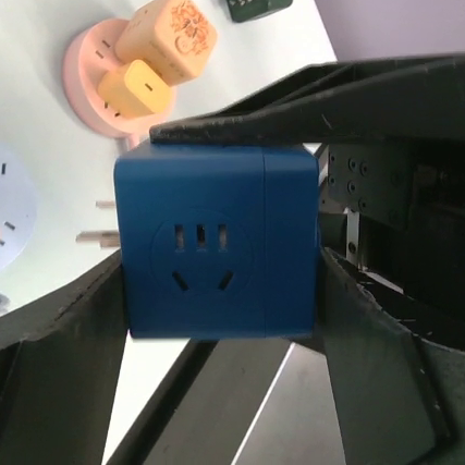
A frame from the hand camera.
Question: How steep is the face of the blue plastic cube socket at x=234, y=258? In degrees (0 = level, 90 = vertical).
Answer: 49 deg.

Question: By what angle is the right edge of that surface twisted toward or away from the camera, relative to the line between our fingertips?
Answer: 0 deg.

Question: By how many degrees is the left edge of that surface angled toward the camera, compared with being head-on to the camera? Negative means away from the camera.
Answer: 0

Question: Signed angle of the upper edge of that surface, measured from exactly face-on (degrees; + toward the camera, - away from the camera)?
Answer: 21

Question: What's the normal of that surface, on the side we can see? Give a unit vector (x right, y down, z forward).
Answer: (0.00, 0.30, -0.95)

